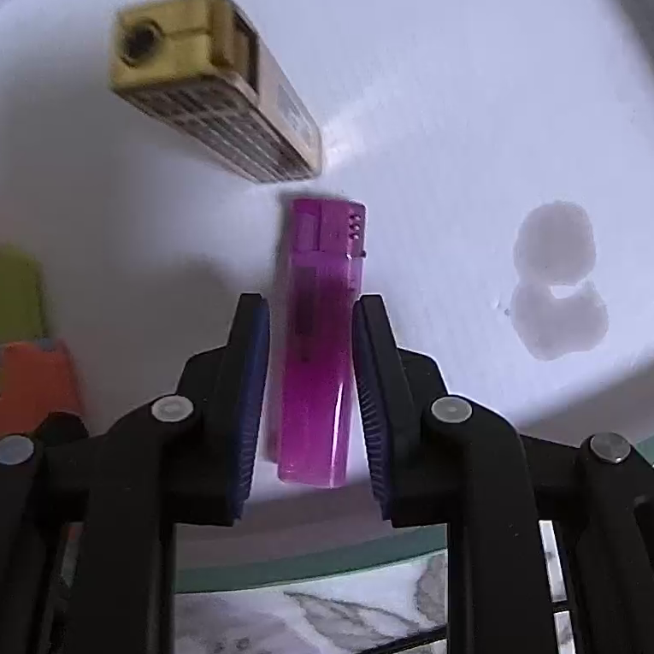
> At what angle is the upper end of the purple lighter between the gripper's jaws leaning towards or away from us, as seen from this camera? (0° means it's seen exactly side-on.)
9° towards.
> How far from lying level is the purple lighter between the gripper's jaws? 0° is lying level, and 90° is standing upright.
1°.
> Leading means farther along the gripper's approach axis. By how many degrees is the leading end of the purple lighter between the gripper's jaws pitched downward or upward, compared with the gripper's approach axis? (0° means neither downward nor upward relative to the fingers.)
65° up.
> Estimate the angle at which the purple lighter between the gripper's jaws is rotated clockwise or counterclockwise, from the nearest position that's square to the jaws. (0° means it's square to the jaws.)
4° CW.
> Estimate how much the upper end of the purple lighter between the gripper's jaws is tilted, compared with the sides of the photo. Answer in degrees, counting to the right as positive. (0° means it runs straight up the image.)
4
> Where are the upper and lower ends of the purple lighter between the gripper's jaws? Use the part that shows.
column 328, row 199 and column 307, row 485
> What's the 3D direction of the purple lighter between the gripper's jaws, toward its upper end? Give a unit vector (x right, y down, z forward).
(0.07, -0.99, -0.12)
